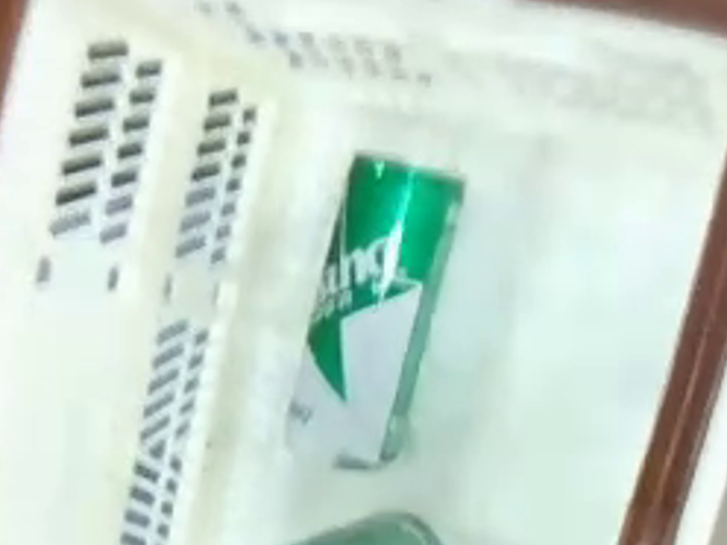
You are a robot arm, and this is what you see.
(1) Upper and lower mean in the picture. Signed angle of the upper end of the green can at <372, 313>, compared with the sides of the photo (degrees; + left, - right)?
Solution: -14
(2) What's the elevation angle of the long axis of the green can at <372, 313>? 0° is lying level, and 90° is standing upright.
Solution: 1°
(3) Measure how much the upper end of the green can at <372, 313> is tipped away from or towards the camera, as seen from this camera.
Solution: 4° towards
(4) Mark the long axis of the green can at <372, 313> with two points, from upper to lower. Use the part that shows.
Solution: <411, 163> and <335, 463>
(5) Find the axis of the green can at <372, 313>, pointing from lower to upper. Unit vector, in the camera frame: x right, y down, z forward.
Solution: (0.24, -0.97, -0.03)
